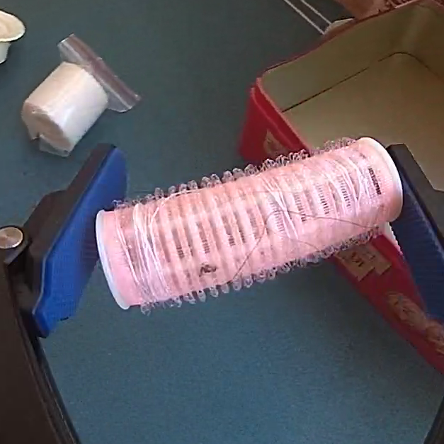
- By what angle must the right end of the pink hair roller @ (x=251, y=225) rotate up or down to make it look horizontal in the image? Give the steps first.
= Ends: right (x=395, y=167); left (x=102, y=268)
Result: turn it down by 19°
